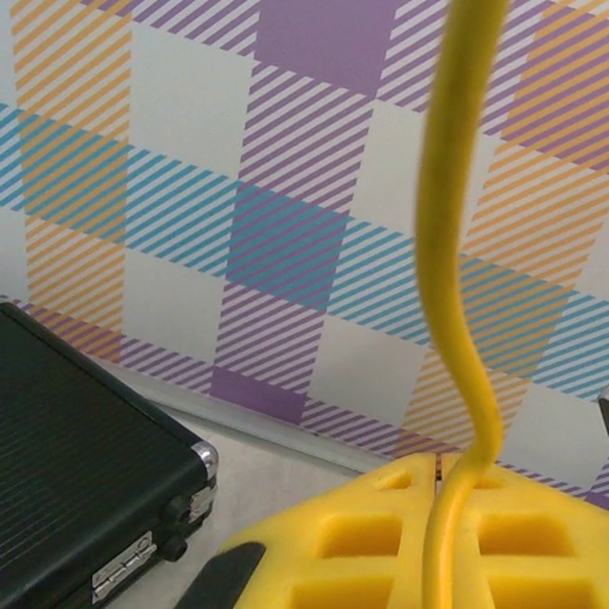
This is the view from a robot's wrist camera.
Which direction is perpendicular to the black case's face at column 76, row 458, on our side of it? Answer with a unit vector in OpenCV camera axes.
(0.16, -0.82, -0.55)
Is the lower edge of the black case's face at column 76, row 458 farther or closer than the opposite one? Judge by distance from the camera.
Closer
